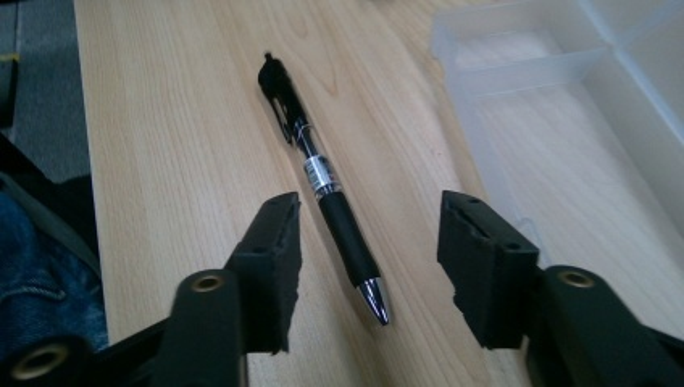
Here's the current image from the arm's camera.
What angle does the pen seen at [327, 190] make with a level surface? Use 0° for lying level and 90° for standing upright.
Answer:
0 deg
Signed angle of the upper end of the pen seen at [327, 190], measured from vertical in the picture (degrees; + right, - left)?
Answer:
-24
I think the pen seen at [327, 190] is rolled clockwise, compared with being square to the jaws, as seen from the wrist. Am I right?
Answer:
No
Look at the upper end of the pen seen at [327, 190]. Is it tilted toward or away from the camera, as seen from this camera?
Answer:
Away
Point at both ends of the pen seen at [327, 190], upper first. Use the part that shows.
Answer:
[266, 54] and [387, 324]
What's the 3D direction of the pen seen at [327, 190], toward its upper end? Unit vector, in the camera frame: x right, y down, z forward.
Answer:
[-0.38, -0.82, 0.44]
